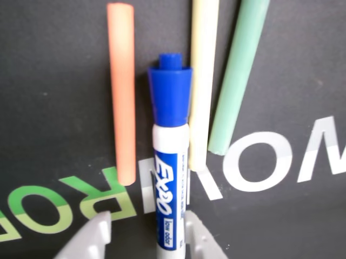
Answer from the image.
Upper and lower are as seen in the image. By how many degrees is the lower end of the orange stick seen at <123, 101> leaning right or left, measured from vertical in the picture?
2 deg right
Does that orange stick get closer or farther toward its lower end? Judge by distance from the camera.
Farther
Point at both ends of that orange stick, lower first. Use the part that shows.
<127, 185> and <119, 3>
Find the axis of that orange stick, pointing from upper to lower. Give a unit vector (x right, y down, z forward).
x=-0.07, y=0.91, z=0.42
